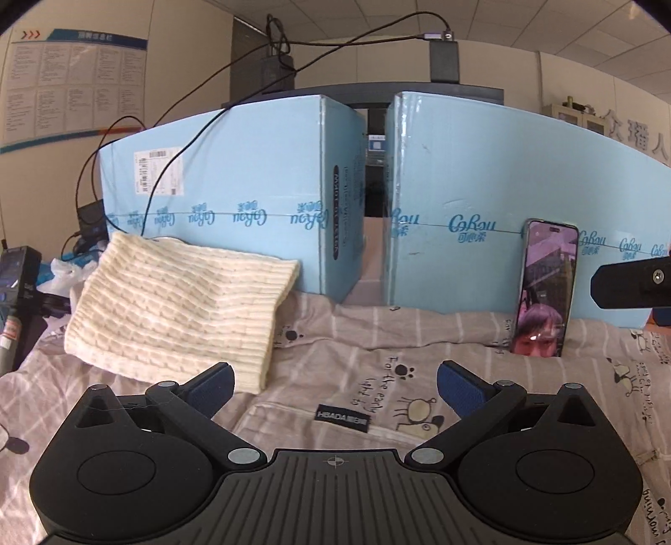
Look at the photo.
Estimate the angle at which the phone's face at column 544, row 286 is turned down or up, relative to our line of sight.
Down by 8 degrees
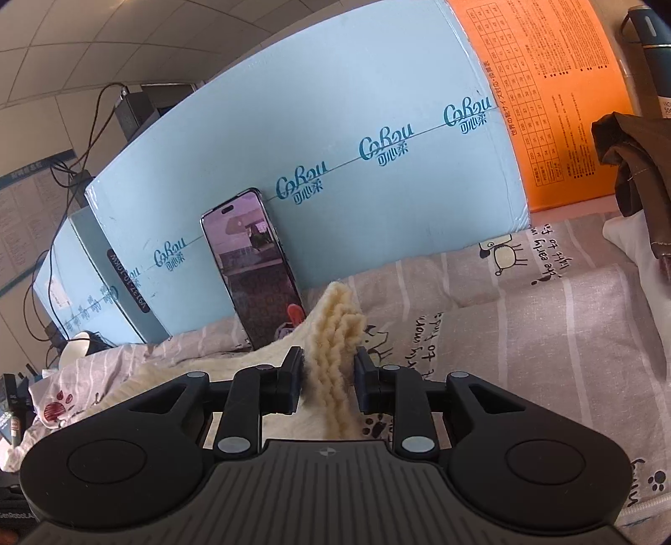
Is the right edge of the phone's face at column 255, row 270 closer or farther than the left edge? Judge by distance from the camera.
Closer
